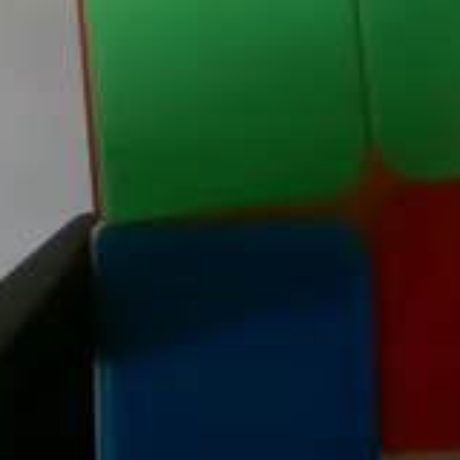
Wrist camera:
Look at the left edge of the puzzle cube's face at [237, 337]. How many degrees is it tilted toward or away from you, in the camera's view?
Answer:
Away by 5 degrees
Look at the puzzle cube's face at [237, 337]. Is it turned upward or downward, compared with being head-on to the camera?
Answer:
Down
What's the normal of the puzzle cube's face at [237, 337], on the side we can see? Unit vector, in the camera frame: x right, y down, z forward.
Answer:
[-0.10, 0.17, -0.98]
